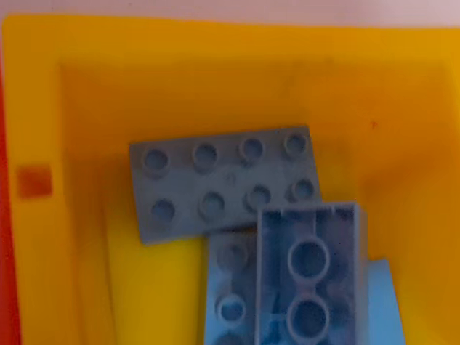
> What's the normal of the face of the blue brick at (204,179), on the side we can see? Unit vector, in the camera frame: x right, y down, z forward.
(0.11, -0.16, -0.98)
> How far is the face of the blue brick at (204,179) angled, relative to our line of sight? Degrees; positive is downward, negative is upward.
-8
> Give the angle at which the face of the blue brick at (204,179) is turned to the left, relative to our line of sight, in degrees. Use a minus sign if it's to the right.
-3
